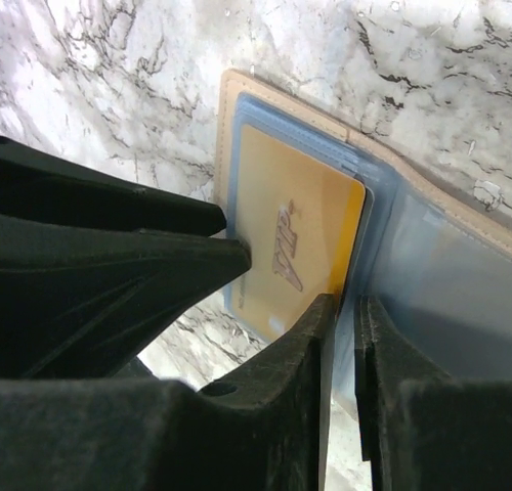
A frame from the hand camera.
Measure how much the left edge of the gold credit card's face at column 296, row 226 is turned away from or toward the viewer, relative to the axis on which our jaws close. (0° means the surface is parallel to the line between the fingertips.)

Away from the viewer by 38°

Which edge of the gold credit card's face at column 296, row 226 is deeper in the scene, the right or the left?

The left edge

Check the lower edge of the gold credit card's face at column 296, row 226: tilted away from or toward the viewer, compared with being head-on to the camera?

Away from the viewer

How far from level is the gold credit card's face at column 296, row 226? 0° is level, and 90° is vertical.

2°

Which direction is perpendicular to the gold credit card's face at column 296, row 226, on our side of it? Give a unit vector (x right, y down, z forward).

(-0.77, 0.24, -0.60)

